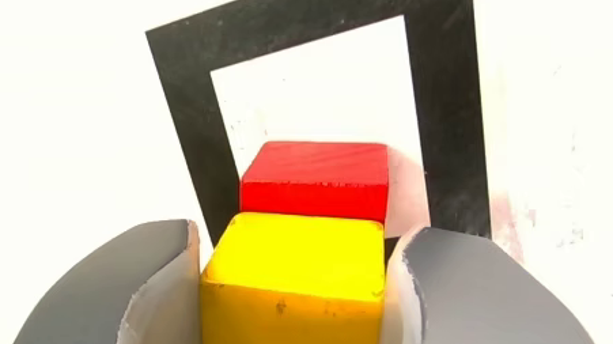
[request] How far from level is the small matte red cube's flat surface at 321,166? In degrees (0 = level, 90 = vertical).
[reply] 89 deg
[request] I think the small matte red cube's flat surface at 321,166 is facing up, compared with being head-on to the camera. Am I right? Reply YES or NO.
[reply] YES
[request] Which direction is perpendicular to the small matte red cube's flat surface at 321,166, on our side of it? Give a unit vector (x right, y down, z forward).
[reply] (0.01, -0.95, -0.30)
